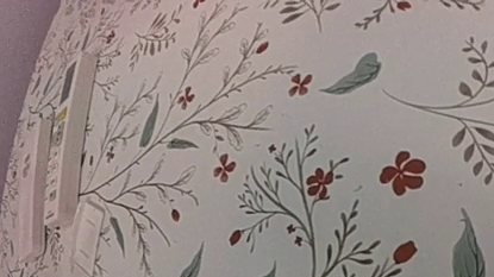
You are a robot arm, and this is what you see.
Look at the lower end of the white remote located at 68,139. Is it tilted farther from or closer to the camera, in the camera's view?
closer
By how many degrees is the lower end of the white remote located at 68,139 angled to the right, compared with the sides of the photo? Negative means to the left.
-9
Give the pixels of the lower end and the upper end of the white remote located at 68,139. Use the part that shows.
58,226 and 87,53
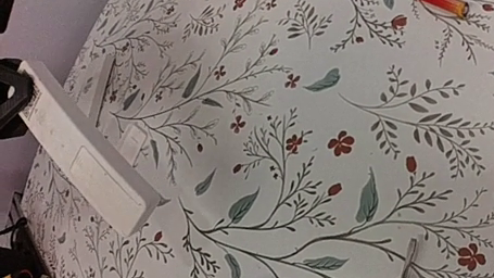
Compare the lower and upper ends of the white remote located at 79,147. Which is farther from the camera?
upper
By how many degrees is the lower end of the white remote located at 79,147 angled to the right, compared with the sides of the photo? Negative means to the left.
37
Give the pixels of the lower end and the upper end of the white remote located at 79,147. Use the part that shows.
143,225 and 22,62
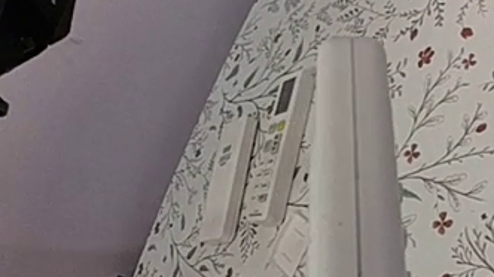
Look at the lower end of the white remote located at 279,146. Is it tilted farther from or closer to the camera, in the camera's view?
closer
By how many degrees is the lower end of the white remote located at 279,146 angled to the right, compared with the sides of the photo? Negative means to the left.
-15
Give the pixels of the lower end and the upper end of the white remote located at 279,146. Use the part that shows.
259,224 and 301,68
